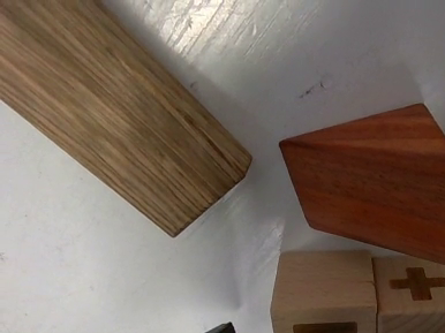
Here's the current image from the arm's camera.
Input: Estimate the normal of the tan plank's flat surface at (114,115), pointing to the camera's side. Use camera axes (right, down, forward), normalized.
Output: (-0.19, 0.36, -0.91)
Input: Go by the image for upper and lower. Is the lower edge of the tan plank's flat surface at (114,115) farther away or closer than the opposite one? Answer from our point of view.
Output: farther away
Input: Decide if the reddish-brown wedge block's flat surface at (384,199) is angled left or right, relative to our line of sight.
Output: left
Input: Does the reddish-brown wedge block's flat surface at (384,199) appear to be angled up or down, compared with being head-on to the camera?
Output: down
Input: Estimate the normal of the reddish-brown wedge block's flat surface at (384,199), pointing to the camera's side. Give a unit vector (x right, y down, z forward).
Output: (-0.78, 0.46, -0.42)
